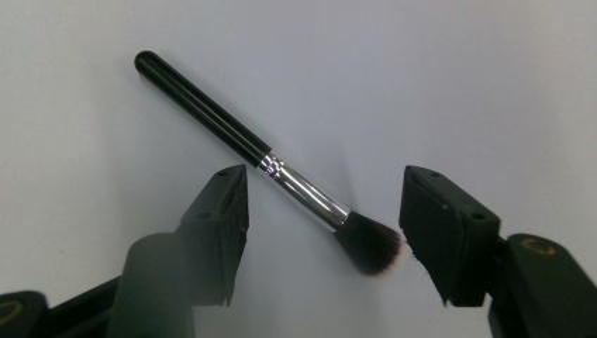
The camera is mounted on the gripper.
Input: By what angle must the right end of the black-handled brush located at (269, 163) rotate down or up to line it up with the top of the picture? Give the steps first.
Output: Ends: right (393, 262); left (136, 56)
Result: Turn it 39° up.
